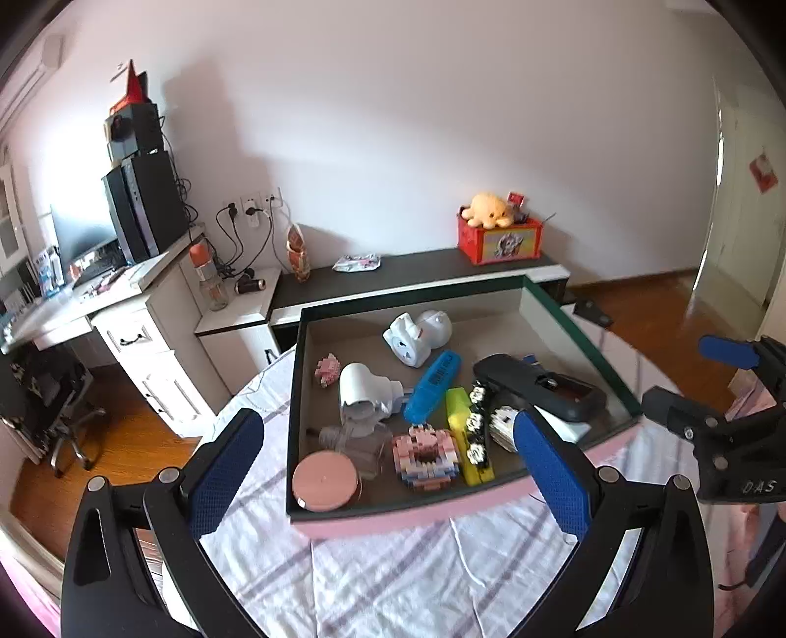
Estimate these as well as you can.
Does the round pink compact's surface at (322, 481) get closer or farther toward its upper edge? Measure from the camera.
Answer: Farther
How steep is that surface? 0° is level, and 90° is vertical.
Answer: 1 degree
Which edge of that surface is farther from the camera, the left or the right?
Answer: Left
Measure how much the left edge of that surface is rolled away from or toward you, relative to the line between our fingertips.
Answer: Away by 6 degrees
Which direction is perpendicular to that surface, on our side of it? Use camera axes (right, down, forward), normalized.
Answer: (-0.07, -0.78, -0.62)
